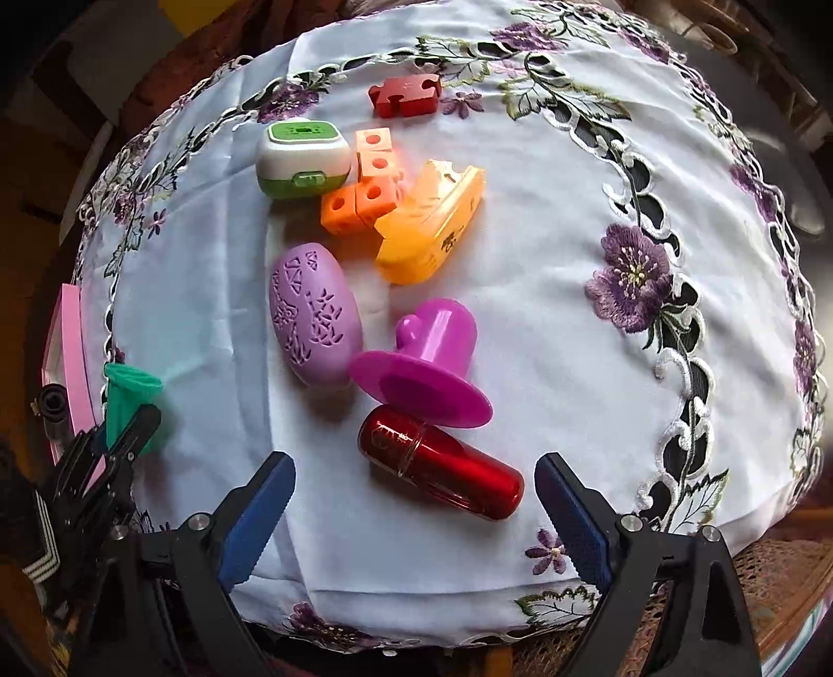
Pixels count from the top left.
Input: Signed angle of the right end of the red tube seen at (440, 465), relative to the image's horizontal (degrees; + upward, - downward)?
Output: -28
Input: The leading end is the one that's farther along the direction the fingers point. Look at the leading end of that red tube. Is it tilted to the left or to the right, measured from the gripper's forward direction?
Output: left
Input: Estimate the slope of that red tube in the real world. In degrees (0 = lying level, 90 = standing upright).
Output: 1 degree
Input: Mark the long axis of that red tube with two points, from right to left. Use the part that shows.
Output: (518, 504) and (363, 422)
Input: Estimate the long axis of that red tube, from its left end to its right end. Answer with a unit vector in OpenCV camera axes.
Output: x=0.87, y=0.44, z=-0.20
